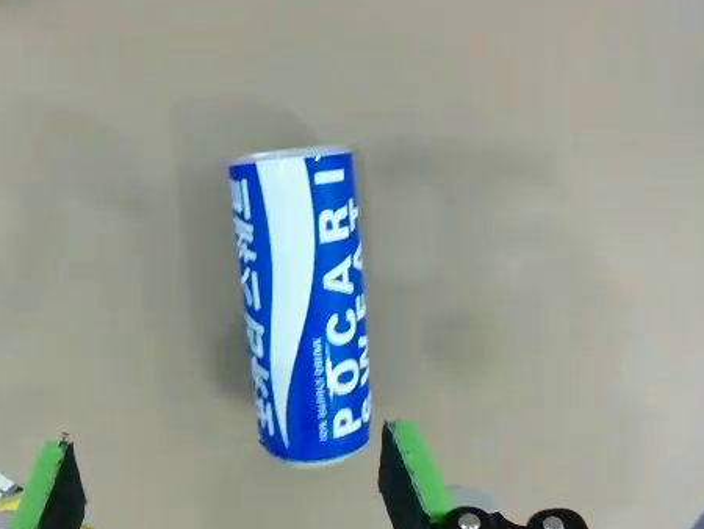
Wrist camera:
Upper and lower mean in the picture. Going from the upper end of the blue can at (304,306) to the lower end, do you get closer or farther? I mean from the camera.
farther

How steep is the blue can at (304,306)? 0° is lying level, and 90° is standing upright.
1°

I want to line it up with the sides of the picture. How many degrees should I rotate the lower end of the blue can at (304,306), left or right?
turn it 6° left

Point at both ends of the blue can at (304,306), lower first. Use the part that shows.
(318,464) and (287,150)

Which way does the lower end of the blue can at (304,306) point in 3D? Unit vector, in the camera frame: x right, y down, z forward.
x=0.08, y=0.97, z=0.21

